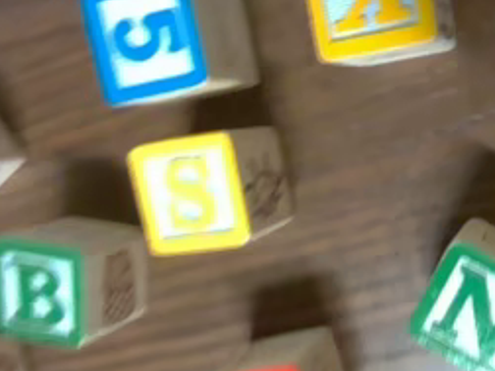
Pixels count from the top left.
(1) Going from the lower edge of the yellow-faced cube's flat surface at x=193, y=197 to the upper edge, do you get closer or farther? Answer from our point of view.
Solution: Closer.
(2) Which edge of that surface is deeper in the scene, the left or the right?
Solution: The left edge.
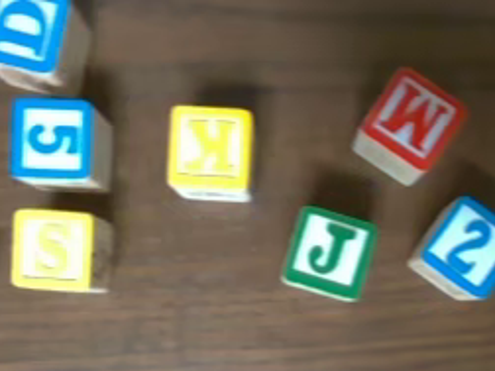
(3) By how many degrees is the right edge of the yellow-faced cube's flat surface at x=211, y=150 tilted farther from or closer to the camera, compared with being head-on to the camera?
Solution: 7 degrees closer to the camera.
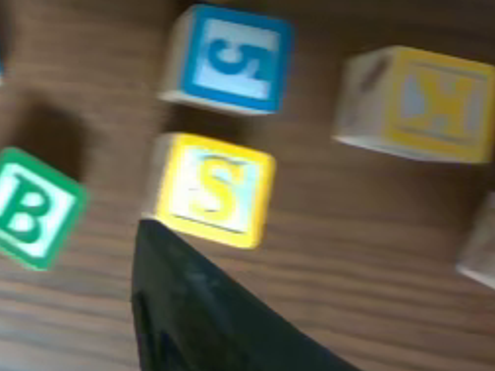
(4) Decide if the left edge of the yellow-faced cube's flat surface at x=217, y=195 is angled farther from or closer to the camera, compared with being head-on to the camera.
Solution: Closer to the camera.
